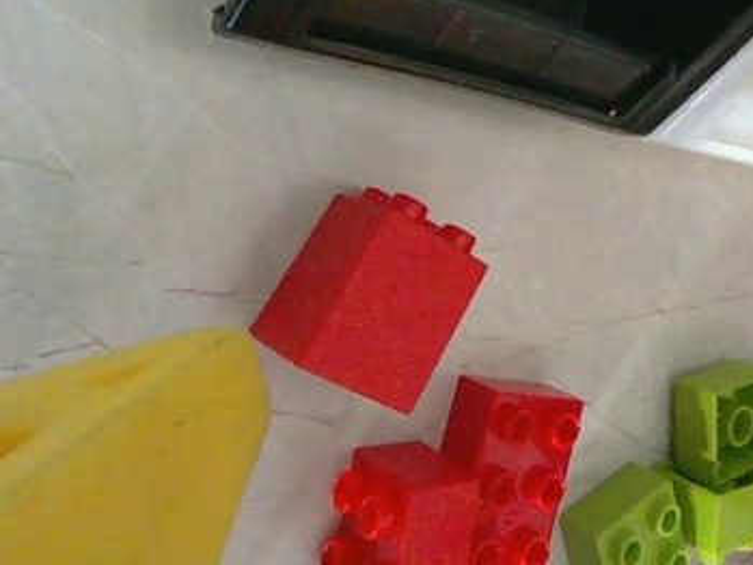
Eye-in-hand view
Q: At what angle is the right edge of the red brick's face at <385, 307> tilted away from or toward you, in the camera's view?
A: 25 degrees away
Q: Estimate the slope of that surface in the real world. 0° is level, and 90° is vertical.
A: 1 degree
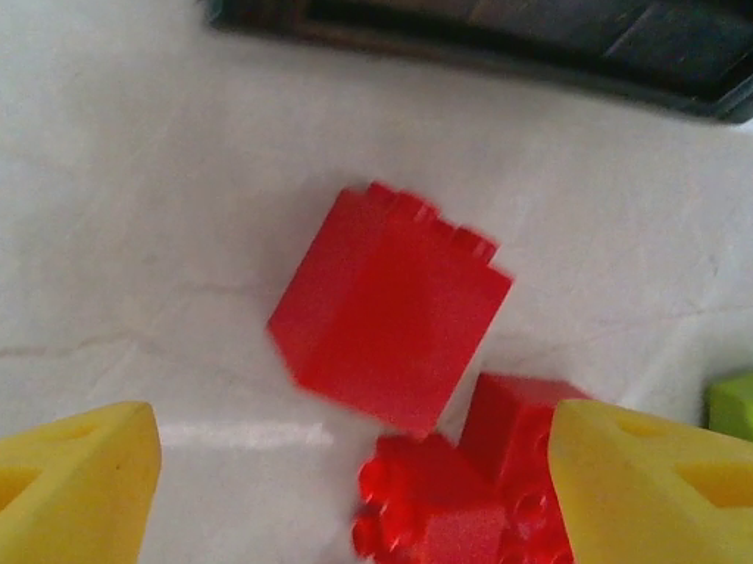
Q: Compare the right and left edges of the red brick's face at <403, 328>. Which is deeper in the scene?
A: right
